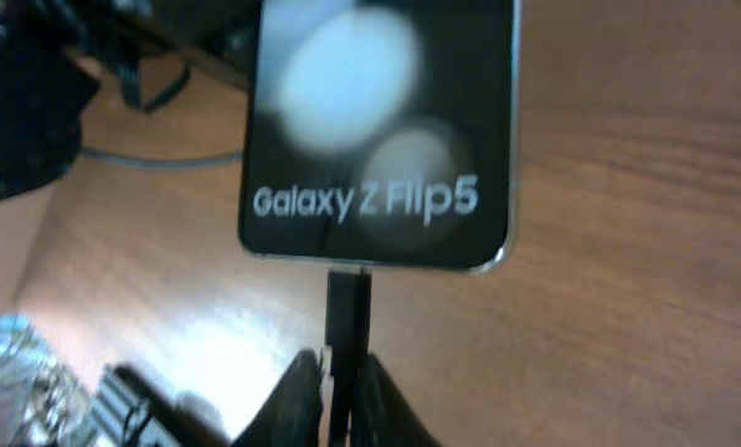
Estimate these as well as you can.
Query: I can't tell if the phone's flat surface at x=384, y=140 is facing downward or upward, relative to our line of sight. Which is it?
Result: Upward.
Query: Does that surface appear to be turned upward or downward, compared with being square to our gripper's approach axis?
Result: Upward.
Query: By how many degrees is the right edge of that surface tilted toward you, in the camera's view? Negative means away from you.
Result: 26
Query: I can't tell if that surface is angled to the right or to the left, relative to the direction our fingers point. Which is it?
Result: To the left.
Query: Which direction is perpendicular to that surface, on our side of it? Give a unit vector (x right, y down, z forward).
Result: x=-0.44, y=-0.15, z=-0.89
